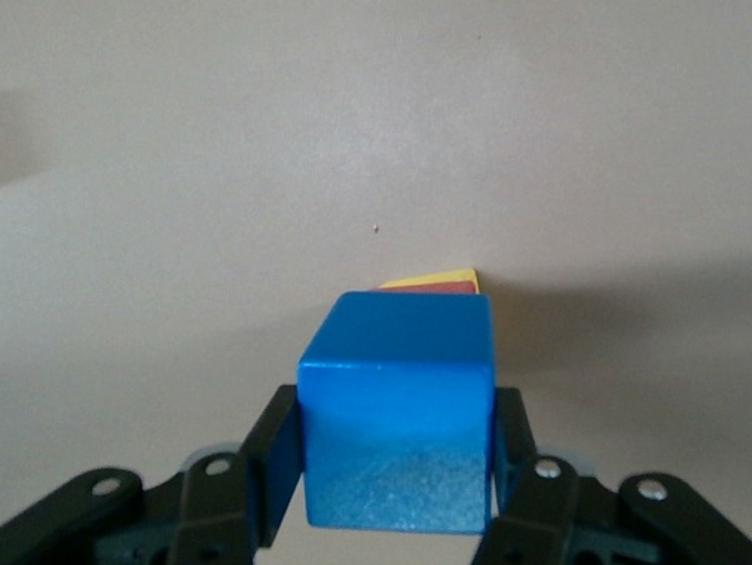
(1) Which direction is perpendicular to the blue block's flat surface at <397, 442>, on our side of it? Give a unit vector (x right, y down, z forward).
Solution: (-0.18, 0.26, -0.95)
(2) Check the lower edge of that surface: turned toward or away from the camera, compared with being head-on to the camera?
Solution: away
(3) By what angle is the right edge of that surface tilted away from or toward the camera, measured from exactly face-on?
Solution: toward by 9 degrees
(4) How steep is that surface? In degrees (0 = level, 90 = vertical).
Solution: 8 degrees
